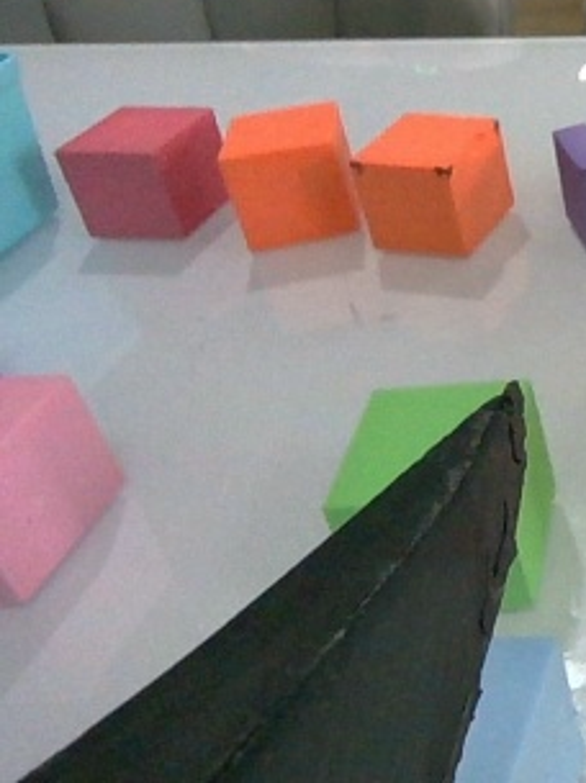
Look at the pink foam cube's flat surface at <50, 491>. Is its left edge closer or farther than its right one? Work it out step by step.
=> Normal (right, down, forward): [0.89, 0.04, -0.45]
Result: Closer.
